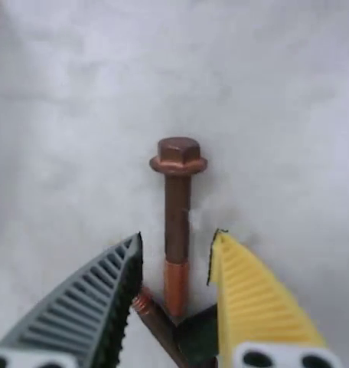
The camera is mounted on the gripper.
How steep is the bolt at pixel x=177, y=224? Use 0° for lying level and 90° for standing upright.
3 degrees
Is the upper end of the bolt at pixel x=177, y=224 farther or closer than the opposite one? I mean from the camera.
closer
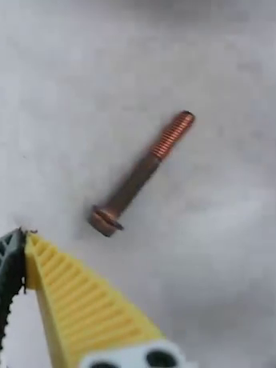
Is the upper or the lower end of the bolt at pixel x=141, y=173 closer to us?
the lower end
